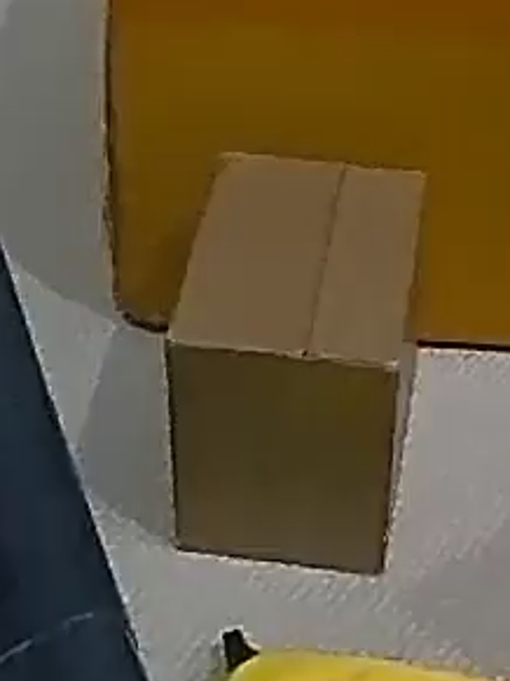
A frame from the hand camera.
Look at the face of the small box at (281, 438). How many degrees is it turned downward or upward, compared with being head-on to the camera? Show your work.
Normal (right, down, forward): (-0.17, 0.63, -0.75)
Result: 43 deg down
